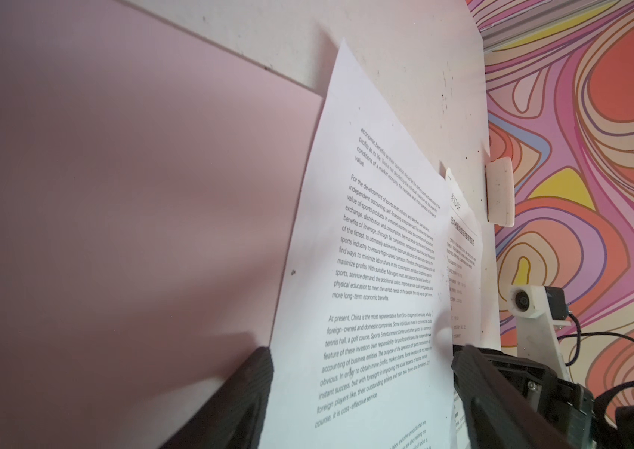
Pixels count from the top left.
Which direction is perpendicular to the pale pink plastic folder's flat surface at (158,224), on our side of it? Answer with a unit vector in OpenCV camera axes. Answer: x=0.69, y=-0.02, z=-0.72
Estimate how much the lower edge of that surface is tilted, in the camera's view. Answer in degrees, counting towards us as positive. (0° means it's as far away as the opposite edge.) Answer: 1
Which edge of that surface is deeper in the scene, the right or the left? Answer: right
